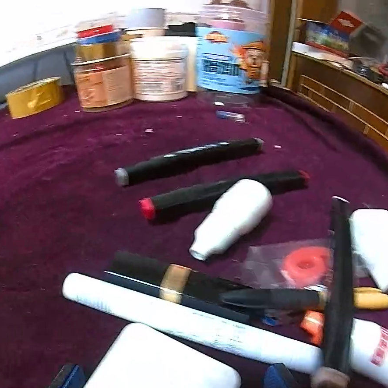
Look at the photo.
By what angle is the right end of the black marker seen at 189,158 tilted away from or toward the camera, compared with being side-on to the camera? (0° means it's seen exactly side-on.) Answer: away by 30 degrees
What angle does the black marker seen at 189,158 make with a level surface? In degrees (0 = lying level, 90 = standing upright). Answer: 1 degree
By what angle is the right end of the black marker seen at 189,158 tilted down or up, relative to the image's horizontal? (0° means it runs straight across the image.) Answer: up by 14 degrees
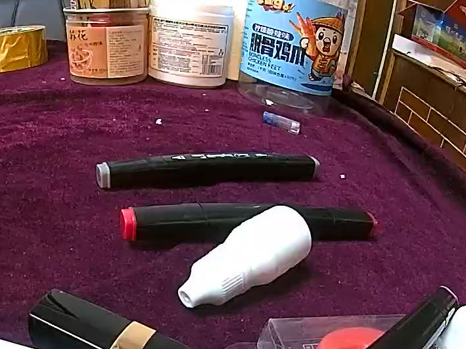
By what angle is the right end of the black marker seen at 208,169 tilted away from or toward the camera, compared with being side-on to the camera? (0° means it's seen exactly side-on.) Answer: away by 28 degrees
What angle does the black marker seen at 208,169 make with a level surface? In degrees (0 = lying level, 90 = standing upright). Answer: 1 degree
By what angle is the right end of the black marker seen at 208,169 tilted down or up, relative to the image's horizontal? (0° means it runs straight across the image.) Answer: up by 3 degrees
